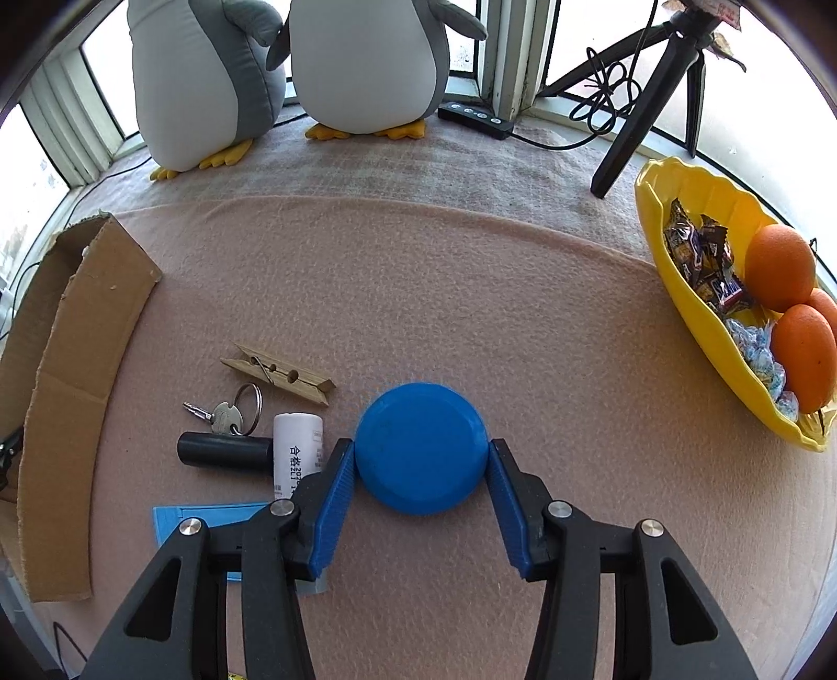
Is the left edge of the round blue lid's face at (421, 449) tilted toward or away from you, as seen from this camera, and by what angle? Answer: 2° away
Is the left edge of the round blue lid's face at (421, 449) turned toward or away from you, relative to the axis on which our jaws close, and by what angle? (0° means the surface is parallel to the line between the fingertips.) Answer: 3° away
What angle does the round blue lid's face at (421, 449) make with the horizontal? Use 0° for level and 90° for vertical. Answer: 8°
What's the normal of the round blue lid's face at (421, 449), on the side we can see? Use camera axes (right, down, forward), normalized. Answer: x=-0.05, y=-0.30, z=-0.95
